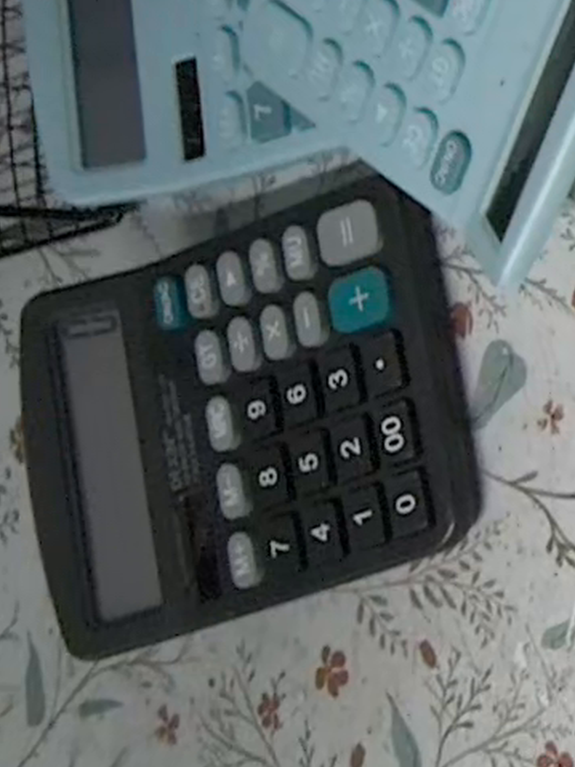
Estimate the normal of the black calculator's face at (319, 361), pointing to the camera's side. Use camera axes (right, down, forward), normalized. [-0.78, 0.05, -0.63]
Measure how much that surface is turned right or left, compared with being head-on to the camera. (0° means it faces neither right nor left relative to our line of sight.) Left by 50 degrees
